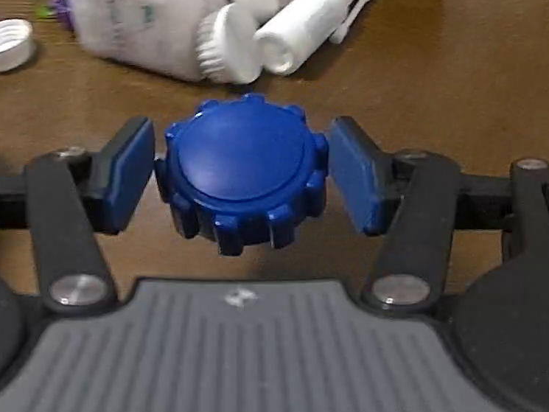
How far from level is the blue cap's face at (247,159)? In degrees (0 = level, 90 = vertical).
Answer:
16 degrees
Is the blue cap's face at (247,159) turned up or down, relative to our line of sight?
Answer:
up
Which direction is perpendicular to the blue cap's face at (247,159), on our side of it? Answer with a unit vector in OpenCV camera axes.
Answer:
x=0.01, y=-0.41, z=-0.91
